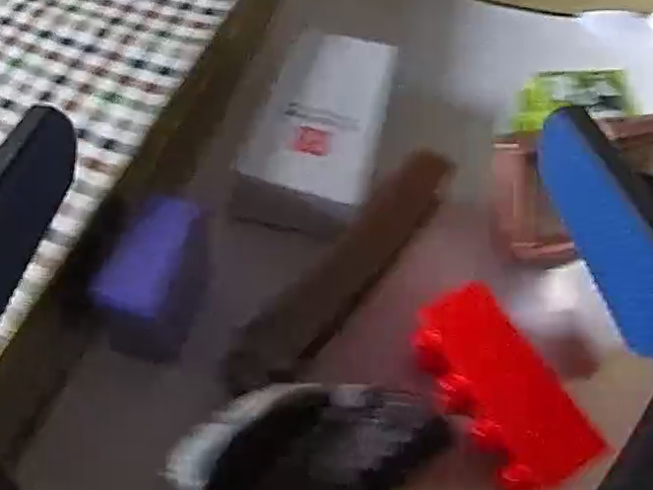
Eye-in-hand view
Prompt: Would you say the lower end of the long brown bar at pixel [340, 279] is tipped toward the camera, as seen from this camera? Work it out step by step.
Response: Ends: lower [227, 392]; upper [446, 158]
Axis, upper to lower (right, down, forward): x=-0.60, y=0.64, z=-0.48
Result: yes

